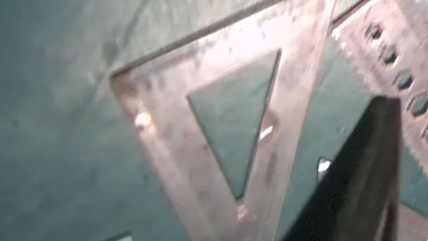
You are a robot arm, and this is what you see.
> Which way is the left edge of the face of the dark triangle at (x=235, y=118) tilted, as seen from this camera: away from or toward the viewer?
Toward the viewer
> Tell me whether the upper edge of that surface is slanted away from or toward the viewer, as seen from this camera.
Toward the viewer
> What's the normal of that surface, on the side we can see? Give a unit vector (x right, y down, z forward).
[0.13, 0.61, -0.78]
